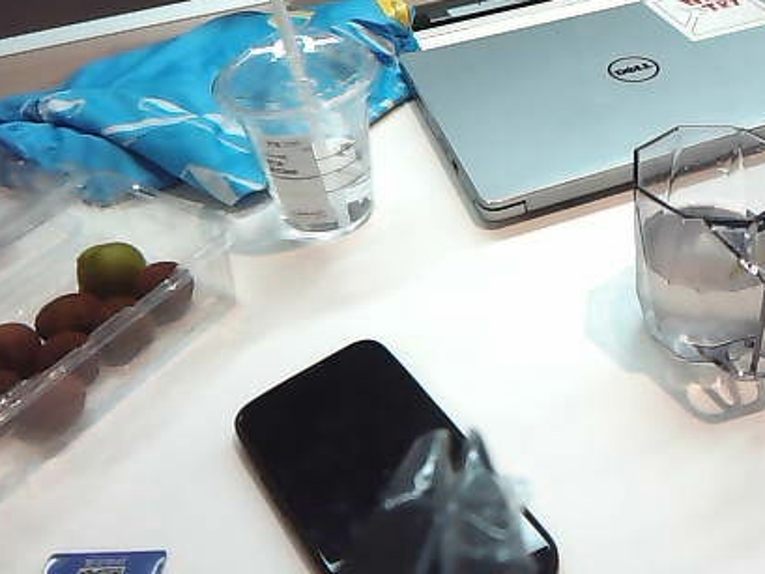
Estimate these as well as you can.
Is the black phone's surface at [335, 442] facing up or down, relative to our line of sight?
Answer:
Up
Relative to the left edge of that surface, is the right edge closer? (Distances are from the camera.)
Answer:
Yes
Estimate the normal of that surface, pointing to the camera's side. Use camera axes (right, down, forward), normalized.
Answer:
[-0.16, -0.72, -0.68]
